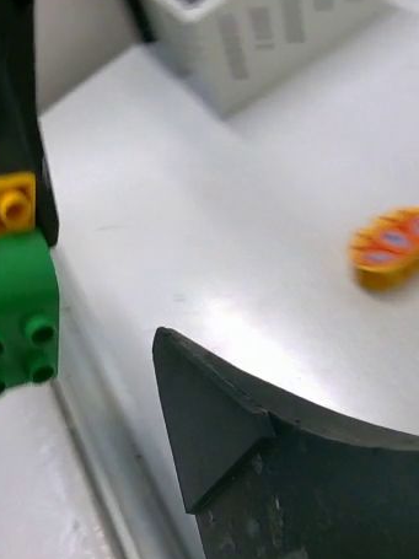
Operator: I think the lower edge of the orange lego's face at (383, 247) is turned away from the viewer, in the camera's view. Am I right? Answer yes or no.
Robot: No
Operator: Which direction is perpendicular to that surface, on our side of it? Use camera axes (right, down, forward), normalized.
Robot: x=-0.25, y=-0.46, z=-0.86
